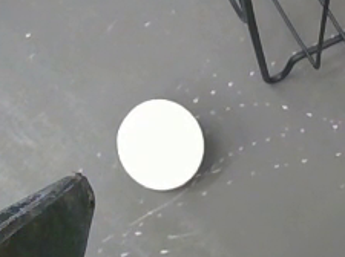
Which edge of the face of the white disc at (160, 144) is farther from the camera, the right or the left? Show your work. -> Normal (right, down, forward): x=-0.32, y=0.03, z=-0.95
Result: left
